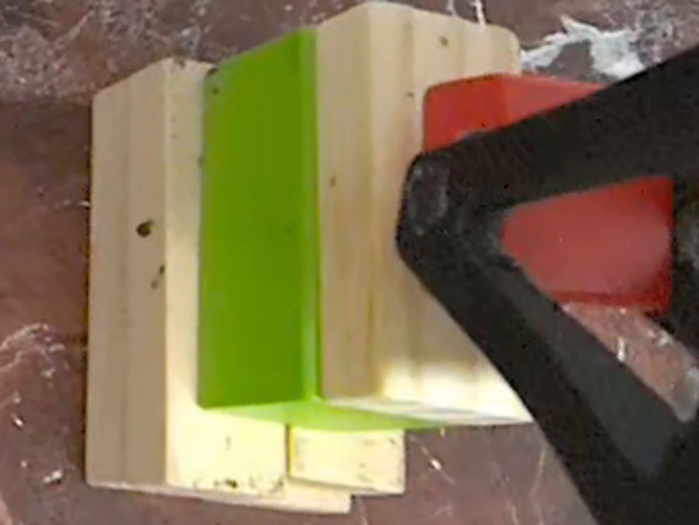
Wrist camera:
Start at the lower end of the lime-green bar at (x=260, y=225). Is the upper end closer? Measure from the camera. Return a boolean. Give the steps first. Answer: Ends: upper (x=266, y=29); lower (x=253, y=423)
Axis, lower to upper (right, down, forward): [0.04, -0.99, 0.15]
Result: False
